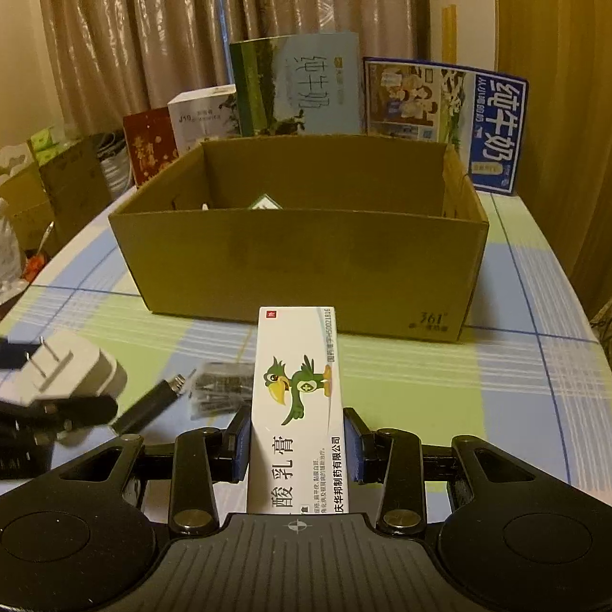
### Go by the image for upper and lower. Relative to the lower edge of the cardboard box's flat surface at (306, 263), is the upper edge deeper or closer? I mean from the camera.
Closer

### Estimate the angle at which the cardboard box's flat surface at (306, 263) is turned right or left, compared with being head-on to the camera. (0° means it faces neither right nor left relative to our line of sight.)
14 degrees left

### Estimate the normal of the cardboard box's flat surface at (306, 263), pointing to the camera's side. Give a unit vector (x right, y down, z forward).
x=-0.20, y=0.68, z=-0.71

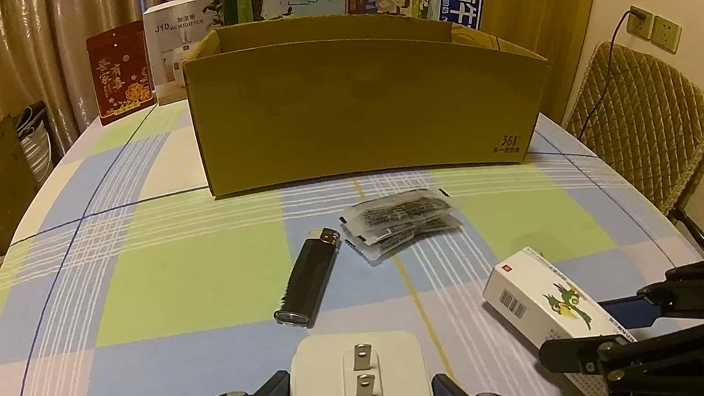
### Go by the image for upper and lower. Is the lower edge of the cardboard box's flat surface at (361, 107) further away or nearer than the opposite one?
Further away

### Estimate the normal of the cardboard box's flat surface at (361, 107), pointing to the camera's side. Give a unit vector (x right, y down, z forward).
x=0.25, y=0.58, z=-0.77

